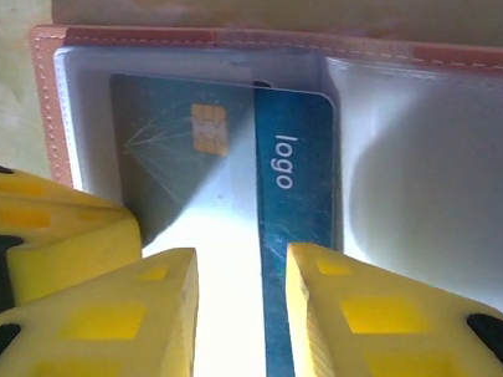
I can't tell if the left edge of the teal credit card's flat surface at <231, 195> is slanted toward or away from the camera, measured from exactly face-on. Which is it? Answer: Away from the camera.
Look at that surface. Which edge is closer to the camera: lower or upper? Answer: The upper edge.
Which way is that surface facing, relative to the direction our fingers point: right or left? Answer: Left.
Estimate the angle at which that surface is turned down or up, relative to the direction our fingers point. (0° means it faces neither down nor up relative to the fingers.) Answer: 10° up.
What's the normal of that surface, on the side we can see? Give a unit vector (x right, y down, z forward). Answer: (-0.46, 0.42, -0.78)
